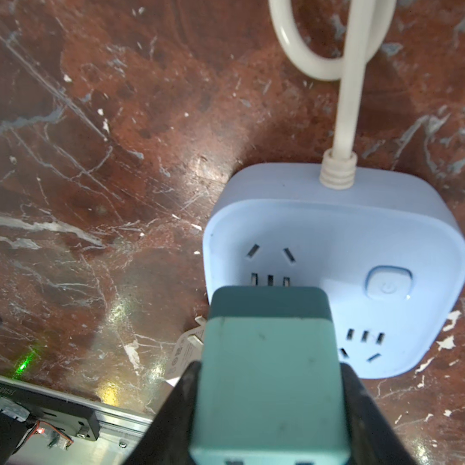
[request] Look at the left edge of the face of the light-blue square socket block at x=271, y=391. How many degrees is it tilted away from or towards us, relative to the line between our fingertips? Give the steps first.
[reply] Normal (right, down, forward): x=-0.11, y=-0.63, z=-0.77
Line between the fingertips: x=0.99, y=0.00, z=-0.10
Result: away by 2 degrees
